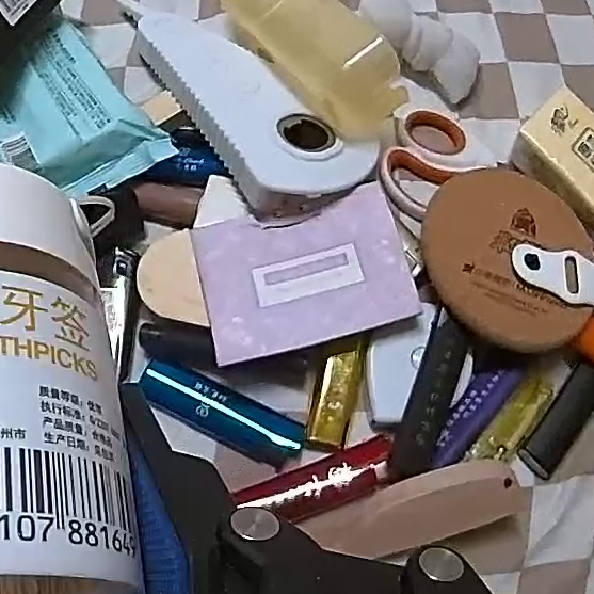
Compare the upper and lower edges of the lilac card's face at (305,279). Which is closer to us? the lower edge
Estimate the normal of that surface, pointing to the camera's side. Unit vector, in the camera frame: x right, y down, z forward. (0.01, -0.34, -0.94)
